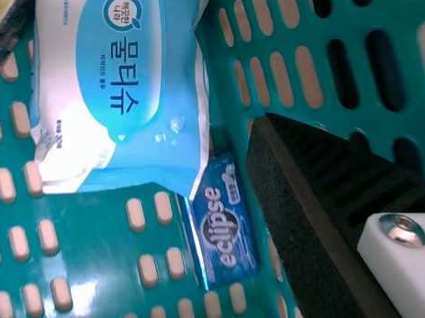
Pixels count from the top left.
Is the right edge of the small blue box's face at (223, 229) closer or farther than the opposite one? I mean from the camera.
Farther
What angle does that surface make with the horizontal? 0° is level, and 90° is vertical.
1°
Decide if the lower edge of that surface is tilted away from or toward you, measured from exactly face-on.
Away from me
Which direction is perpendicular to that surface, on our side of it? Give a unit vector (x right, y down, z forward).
(0.29, 0.19, -0.94)
